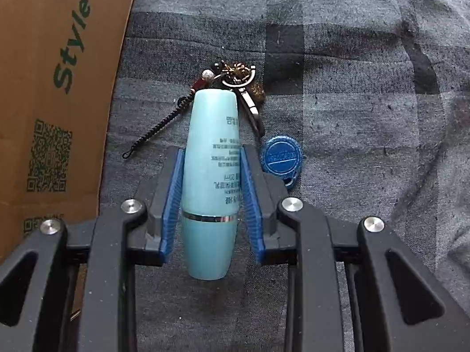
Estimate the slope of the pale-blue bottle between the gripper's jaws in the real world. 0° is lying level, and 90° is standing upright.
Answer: 0 degrees
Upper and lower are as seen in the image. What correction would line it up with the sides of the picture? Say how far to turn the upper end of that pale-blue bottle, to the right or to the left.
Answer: turn it 4 degrees to the left
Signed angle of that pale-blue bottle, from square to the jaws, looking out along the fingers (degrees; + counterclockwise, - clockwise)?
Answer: -5
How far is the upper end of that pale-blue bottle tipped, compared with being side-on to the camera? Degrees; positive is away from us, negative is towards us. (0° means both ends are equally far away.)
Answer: -3
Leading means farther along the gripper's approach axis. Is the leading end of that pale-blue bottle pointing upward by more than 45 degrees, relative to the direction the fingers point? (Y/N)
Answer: Y
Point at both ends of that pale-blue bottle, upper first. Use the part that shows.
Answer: (x=217, y=89) and (x=202, y=280)
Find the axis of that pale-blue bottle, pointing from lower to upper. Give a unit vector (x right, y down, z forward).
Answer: (0.06, -1.00, 0.00)
